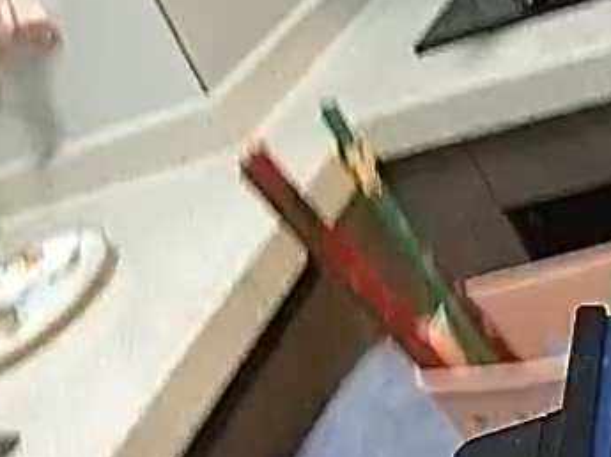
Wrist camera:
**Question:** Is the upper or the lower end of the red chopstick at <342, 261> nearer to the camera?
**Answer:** Upper

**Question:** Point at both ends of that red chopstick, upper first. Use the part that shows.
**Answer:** <242, 151> and <444, 368>

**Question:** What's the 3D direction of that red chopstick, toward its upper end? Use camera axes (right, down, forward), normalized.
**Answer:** x=-0.65, y=-0.70, z=-0.29

